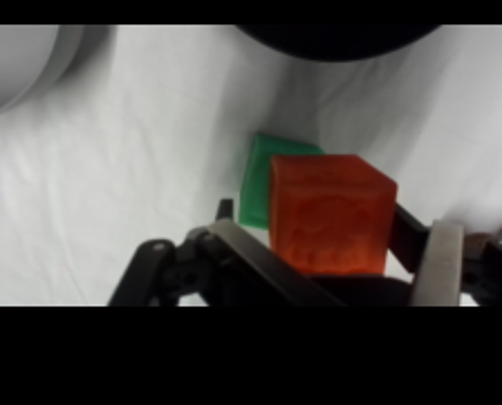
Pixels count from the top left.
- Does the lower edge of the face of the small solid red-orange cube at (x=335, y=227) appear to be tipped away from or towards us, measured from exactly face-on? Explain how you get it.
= Normal (right, down, forward): (-0.02, 0.27, -0.96)
Result: Away
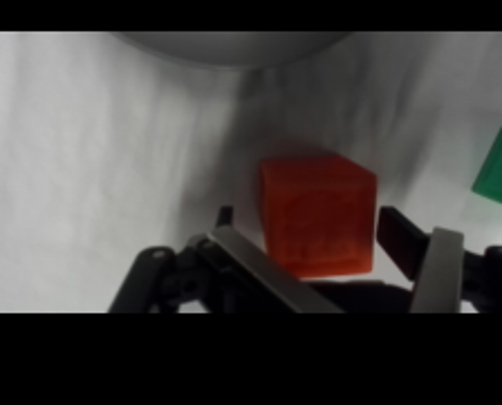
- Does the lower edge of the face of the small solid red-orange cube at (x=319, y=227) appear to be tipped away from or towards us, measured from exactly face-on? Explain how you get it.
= Normal (right, down, forward): (0.01, 0.35, -0.94)
Result: Away
